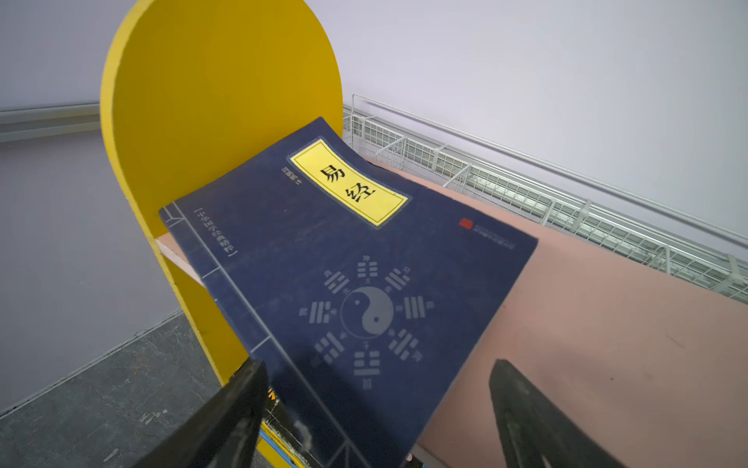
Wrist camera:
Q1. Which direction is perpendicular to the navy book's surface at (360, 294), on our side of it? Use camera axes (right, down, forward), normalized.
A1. (0.03, -0.67, -0.75)

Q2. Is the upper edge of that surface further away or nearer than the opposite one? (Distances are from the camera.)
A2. further away

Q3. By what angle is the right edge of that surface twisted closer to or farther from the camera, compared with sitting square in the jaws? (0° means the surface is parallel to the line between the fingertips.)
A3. farther by 2 degrees

